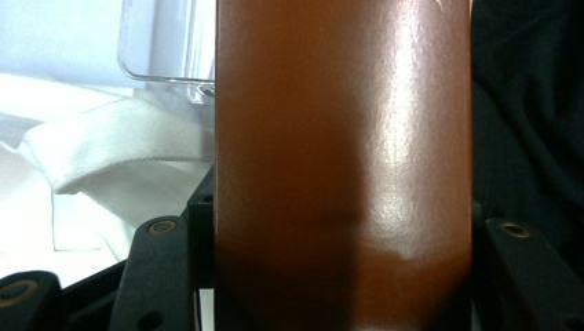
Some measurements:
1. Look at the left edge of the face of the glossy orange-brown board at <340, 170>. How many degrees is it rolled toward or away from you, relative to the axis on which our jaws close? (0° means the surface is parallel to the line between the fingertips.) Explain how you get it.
Normal (right, down, forward): (-0.06, 0.03, -1.00)
Line between the fingertips: (1.00, 0.00, 0.00)
Result: 3° away
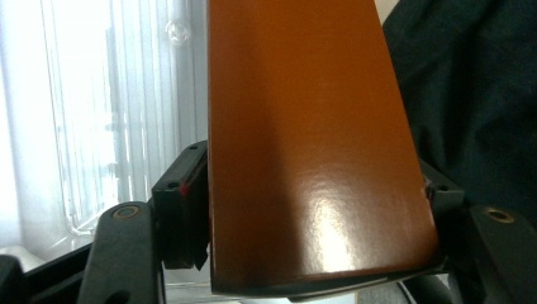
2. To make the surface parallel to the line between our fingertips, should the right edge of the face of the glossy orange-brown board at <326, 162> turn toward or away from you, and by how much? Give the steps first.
Normal (right, down, forward): (0.05, -0.27, -0.96)
Line between the fingertips: (1.00, 0.00, 0.00)
Result: turn it 3° toward me
